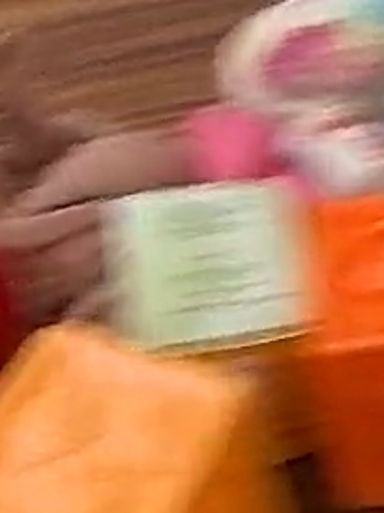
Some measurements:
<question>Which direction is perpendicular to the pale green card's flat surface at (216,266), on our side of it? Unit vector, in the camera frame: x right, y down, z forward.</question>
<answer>(-0.01, -0.73, -0.69)</answer>
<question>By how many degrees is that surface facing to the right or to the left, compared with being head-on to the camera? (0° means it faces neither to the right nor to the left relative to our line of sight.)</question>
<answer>0°</answer>
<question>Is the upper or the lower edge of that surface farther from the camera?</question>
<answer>upper</answer>
